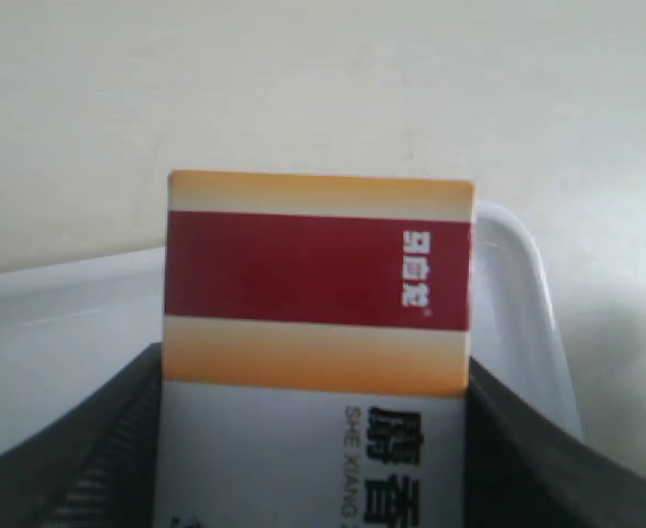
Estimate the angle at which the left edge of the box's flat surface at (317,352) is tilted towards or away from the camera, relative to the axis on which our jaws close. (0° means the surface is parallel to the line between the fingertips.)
away from the camera by 2 degrees

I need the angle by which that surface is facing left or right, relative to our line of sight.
left by 1 degree

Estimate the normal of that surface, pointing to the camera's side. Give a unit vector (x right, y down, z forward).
x=0.00, y=0.02, z=-1.00

